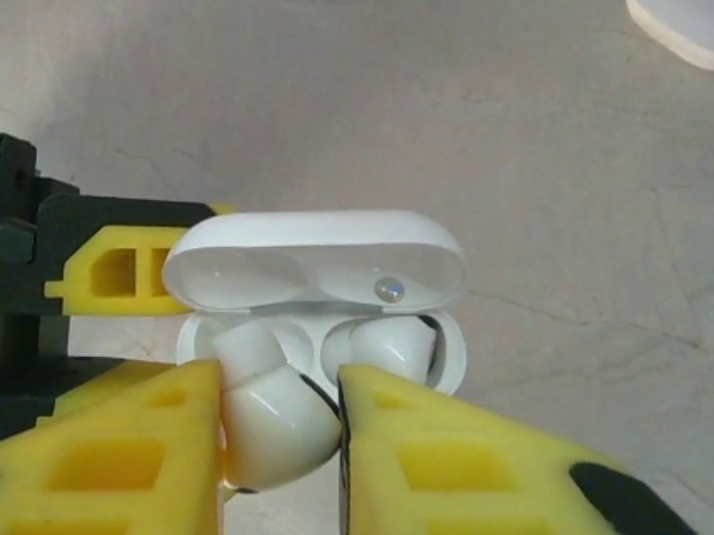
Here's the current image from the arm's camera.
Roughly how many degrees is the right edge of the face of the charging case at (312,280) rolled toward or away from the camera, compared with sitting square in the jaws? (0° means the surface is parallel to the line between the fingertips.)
5° toward

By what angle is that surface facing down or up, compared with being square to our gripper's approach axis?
11° down

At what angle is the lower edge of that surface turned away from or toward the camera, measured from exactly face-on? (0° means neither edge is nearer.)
48° away

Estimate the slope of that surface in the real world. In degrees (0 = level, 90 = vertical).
56°

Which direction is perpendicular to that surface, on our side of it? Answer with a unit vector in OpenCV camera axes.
x=0.01, y=0.73, z=-0.68

